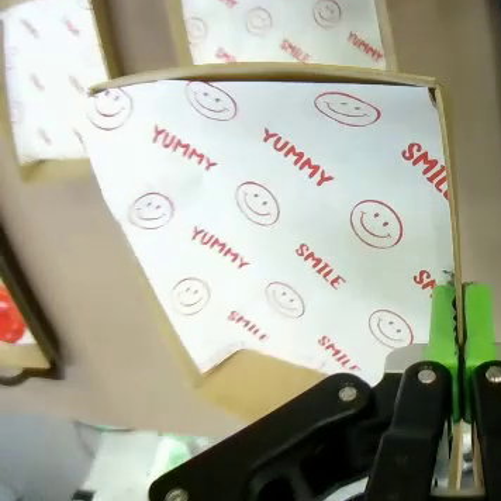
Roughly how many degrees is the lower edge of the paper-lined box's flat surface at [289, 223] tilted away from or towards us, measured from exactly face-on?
33 degrees away from us
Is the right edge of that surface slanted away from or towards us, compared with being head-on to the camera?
Towards us
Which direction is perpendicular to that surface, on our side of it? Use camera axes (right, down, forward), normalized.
x=-0.46, y=0.54, z=-0.70
